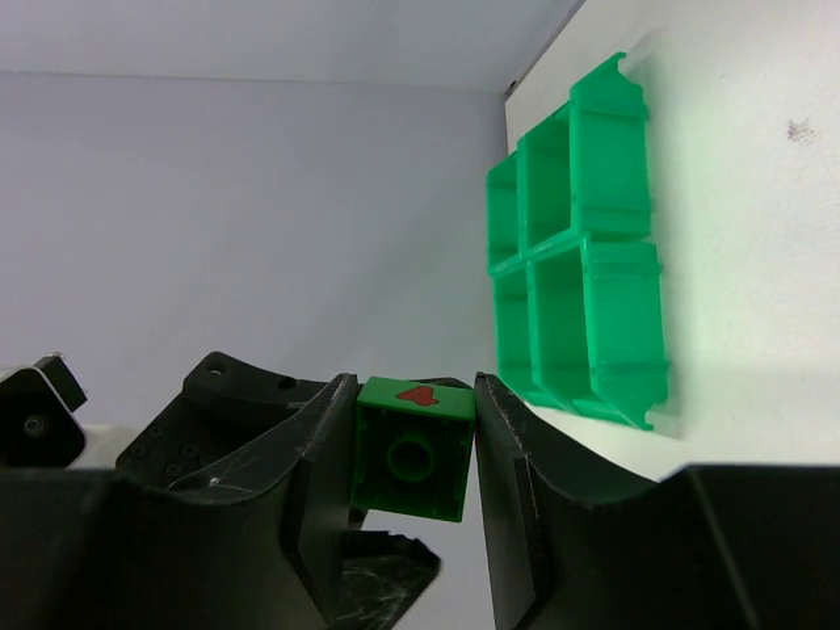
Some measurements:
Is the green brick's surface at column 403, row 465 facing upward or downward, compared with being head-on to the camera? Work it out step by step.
Normal (right, down, forward): x=-0.07, y=0.13, z=-0.99
Result: down

